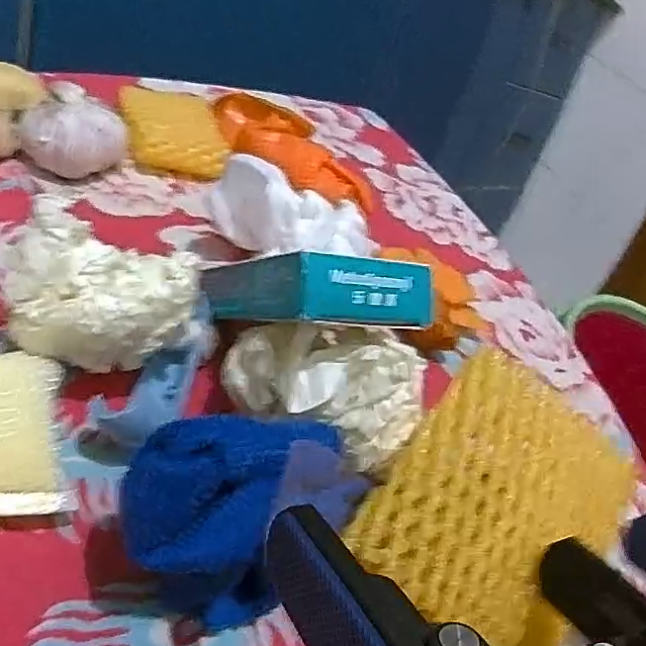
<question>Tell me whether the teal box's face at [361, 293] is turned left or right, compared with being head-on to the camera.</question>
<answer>right</answer>
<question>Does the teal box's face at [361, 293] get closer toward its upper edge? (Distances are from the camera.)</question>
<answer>no</answer>
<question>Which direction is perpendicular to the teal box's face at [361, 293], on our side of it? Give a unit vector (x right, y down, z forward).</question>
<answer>[0.52, -0.07, -0.85]</answer>
